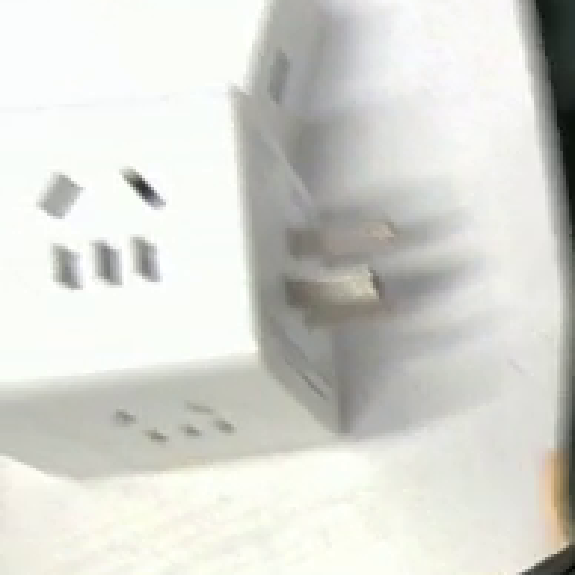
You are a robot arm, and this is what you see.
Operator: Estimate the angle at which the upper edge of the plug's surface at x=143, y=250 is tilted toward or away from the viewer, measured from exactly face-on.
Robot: Away by 25 degrees
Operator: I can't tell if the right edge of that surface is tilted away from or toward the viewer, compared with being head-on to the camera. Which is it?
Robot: Toward
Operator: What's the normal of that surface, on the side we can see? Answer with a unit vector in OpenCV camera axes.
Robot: [-0.26, -0.37, -0.89]
